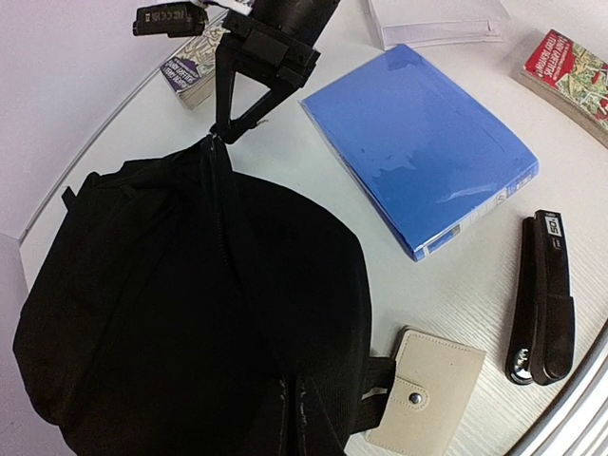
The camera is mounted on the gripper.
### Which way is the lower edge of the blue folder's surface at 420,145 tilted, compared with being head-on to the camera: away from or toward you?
toward me

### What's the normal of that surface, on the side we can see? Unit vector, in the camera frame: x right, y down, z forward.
x=-0.30, y=-0.35, z=-0.89

